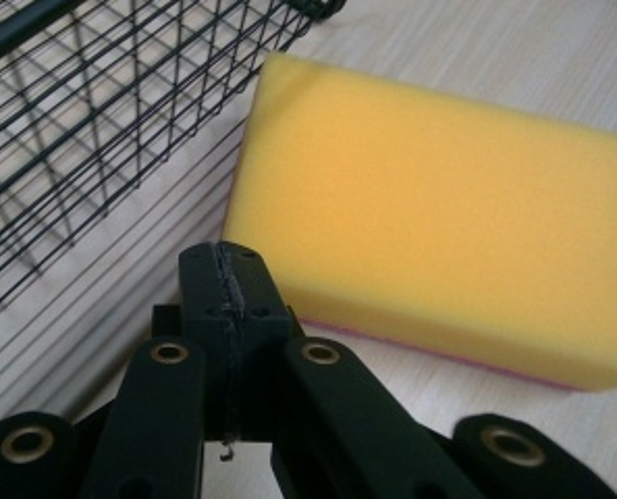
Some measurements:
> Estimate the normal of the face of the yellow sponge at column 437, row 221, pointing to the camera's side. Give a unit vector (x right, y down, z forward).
(0.29, -0.34, -0.89)
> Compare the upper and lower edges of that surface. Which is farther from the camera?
Upper
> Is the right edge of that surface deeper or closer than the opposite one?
Deeper
